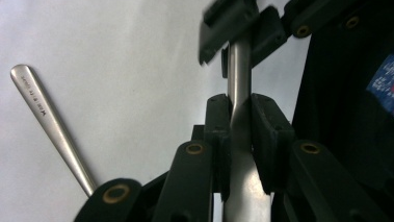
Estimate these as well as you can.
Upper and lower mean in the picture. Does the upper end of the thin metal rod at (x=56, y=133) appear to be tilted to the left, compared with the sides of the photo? Yep
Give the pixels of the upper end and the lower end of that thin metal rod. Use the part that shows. (x=15, y=65) and (x=93, y=193)
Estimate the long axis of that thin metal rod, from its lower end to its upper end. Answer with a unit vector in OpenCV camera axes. (-0.53, -0.85, 0.02)
